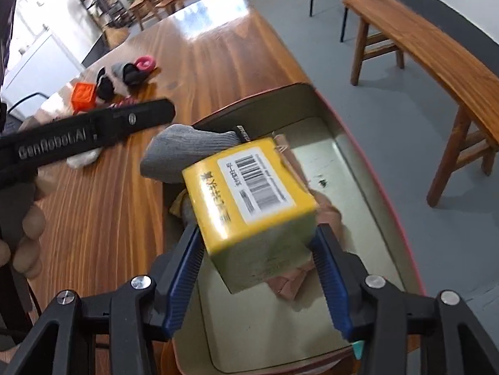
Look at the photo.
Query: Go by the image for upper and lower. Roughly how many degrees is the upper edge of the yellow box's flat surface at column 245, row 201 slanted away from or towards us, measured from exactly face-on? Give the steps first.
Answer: Normal (right, down, forward): [-0.15, -0.61, -0.78]
Result: 35° away.
